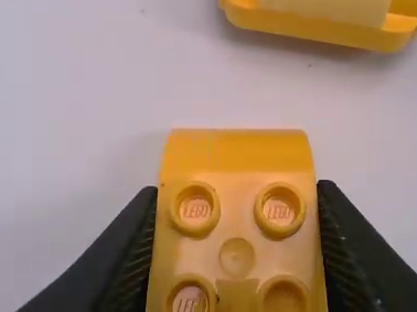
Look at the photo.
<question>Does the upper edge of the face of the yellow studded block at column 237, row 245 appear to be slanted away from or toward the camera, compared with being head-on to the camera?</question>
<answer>Away from the camera</answer>
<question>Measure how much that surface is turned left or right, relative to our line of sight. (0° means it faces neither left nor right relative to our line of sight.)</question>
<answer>0 degrees</answer>
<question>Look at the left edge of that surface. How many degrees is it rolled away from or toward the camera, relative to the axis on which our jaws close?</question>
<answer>1 degree toward the camera</answer>
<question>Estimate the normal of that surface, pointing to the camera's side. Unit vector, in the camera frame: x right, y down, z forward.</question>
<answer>[-0.05, -0.33, -0.94]</answer>
